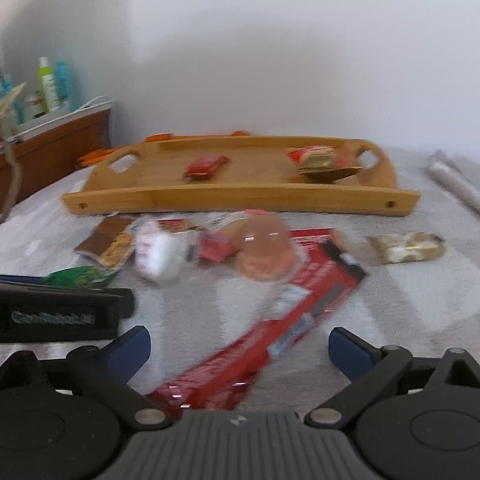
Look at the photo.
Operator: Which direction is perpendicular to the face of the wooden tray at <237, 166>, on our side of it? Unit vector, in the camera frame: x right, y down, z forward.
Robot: [-0.06, -0.87, -0.49]
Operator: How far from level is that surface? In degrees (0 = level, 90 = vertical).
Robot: 5 degrees.
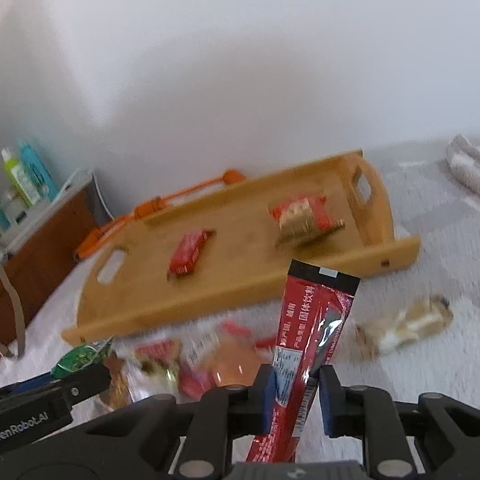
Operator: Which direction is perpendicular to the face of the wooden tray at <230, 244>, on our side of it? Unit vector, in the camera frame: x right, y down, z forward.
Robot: [-0.38, -0.80, -0.46]
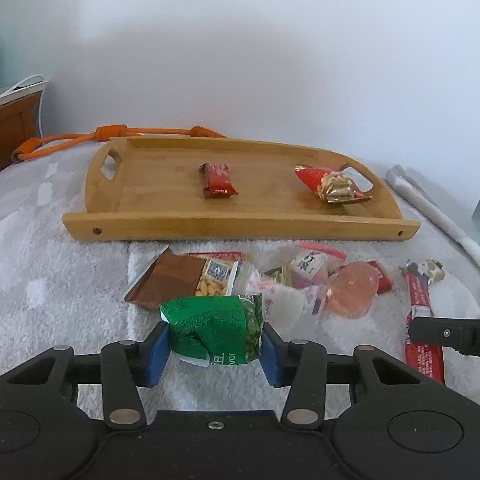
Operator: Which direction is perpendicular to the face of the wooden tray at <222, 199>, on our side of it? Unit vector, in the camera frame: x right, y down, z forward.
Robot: [0.14, -0.82, -0.55]
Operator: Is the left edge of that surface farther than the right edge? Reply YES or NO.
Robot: NO
